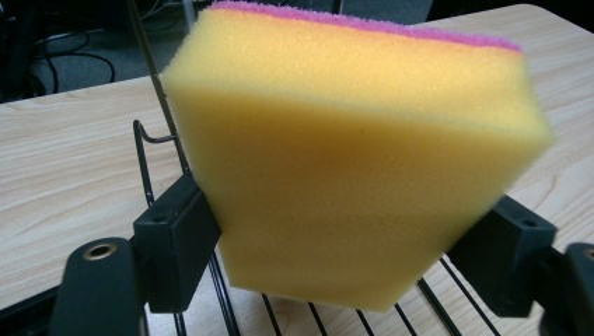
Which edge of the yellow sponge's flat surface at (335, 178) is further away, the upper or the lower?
lower
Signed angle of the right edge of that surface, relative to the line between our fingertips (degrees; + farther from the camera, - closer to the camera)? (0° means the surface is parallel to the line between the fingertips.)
-9
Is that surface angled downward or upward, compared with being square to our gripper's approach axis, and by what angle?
down by 31 degrees
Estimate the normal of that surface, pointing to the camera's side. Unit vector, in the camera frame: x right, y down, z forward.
x=-0.15, y=0.75, z=-0.64
